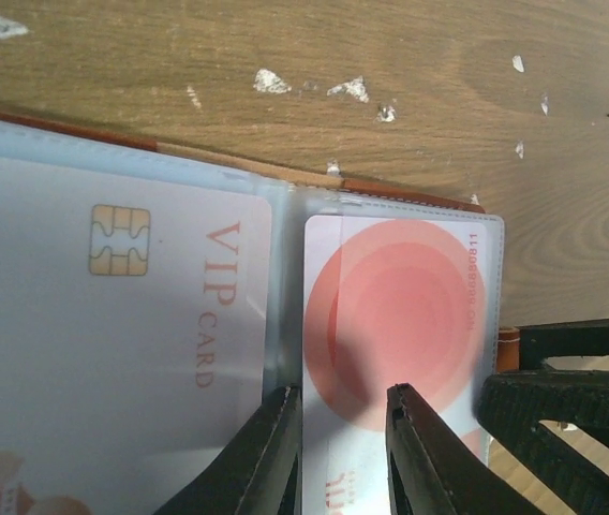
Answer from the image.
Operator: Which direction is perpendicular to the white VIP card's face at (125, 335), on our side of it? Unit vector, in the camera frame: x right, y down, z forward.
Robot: x=0.46, y=0.03, z=-0.89
